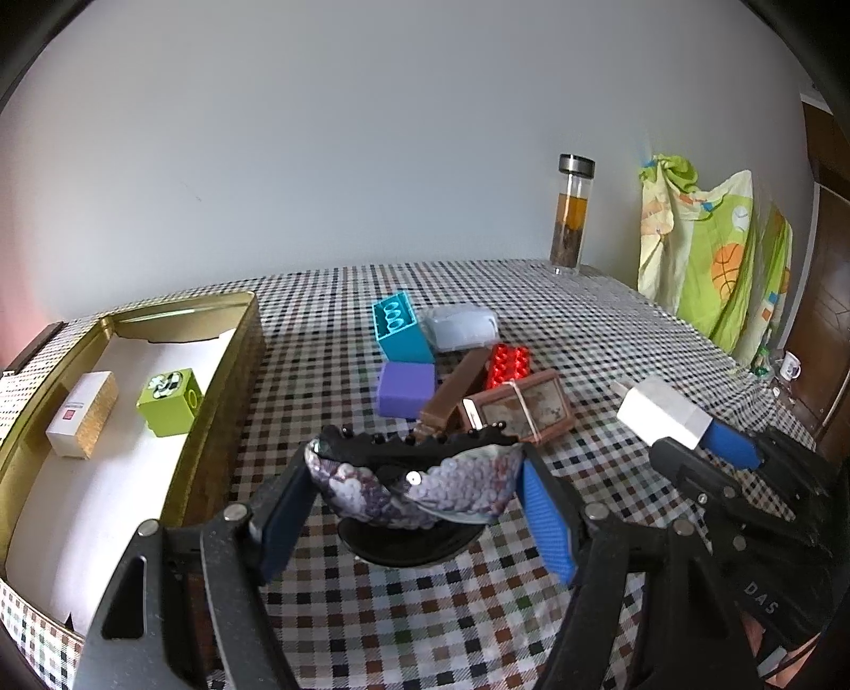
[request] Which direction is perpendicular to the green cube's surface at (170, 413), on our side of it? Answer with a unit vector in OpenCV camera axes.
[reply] x=0.39, y=0.47, z=-0.79
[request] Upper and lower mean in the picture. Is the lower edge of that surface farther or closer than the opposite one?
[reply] farther
